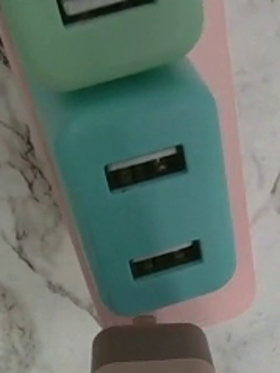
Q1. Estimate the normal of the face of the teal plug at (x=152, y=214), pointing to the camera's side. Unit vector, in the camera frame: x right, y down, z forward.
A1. [0.22, 0.47, -0.85]

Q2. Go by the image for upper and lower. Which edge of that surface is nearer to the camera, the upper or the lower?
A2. The upper edge

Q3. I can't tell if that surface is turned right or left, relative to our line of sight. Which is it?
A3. Right

